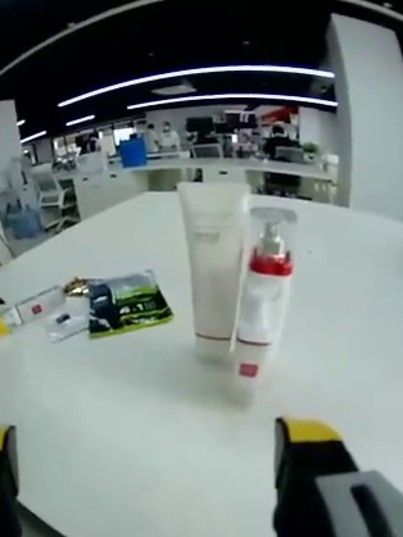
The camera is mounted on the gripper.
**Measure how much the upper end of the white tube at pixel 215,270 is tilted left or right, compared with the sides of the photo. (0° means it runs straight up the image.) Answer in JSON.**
{"direction": "none", "degrees": 0}

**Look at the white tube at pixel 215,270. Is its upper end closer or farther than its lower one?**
closer

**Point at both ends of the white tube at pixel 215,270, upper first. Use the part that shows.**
212,181 and 213,359

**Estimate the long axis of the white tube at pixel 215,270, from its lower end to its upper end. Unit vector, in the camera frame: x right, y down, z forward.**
(-0.02, -0.92, -0.39)

